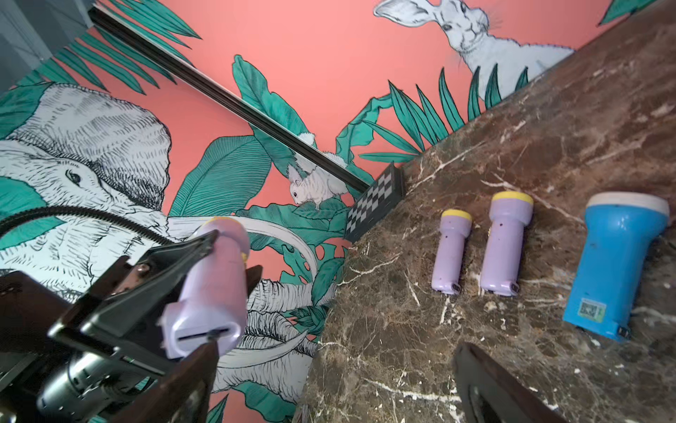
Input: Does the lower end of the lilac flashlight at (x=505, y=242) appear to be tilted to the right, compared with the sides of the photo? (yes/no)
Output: no
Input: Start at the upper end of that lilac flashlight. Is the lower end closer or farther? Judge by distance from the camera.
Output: closer
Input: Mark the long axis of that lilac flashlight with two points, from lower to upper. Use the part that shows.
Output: (x=496, y=293) and (x=514, y=191)
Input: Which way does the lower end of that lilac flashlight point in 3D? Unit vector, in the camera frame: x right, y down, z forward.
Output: [-0.33, 0.91, -0.24]
